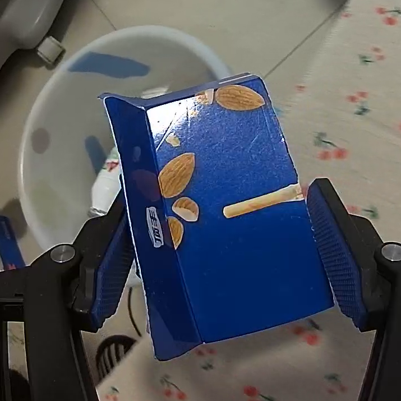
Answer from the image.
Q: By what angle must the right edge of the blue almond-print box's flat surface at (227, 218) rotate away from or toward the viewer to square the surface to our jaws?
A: Turn it 1 degree away from the viewer
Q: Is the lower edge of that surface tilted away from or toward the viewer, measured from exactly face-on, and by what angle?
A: 4 degrees toward the viewer
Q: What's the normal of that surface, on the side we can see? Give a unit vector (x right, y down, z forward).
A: x=-0.09, y=-0.11, z=-0.99
